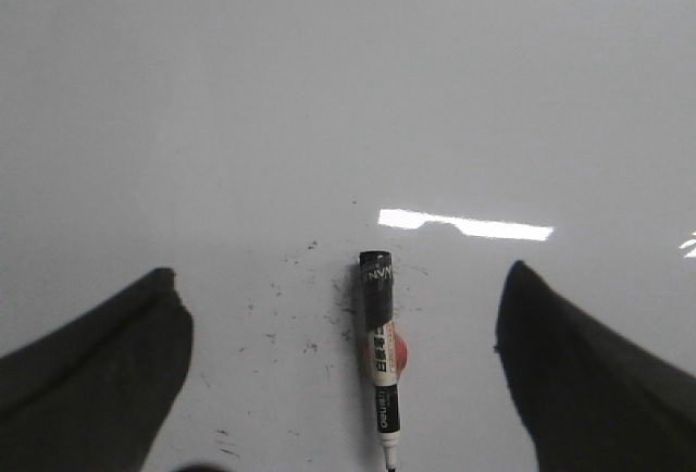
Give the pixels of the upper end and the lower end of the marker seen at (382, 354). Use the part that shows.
(375, 251) and (391, 471)

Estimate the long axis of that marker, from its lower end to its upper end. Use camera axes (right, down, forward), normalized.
x=-0.07, y=-1.00, z=0.06

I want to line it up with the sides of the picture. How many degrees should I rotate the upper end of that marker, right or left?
turn it 4 degrees right

